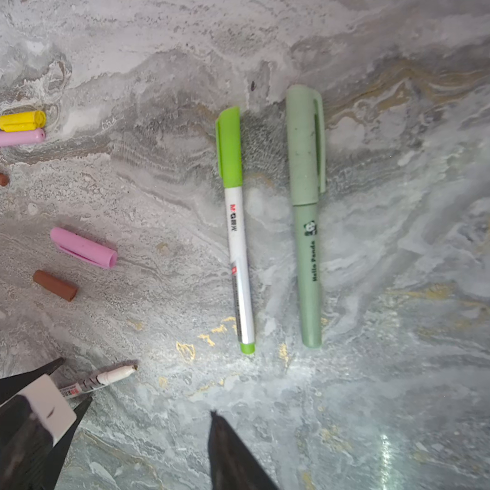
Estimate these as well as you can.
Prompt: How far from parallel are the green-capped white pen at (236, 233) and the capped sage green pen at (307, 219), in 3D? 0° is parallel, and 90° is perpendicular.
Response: 2 degrees

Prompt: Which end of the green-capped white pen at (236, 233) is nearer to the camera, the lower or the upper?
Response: the upper end

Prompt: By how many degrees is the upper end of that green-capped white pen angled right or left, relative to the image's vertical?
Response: 5 degrees left

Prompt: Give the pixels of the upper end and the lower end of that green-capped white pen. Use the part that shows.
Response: (224, 109) and (247, 354)

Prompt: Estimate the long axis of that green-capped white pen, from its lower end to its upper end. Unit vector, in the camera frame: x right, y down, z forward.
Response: (-0.09, -0.98, -0.17)

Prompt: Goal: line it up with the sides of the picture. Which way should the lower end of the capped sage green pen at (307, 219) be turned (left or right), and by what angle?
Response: turn it 1 degree left

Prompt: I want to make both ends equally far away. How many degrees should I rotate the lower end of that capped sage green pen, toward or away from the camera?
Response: turn it 8 degrees toward the camera

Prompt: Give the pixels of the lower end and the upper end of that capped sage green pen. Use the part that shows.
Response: (310, 348) and (304, 82)

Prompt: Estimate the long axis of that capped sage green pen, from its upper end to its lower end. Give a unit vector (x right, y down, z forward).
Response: (0.06, 0.98, 0.18)

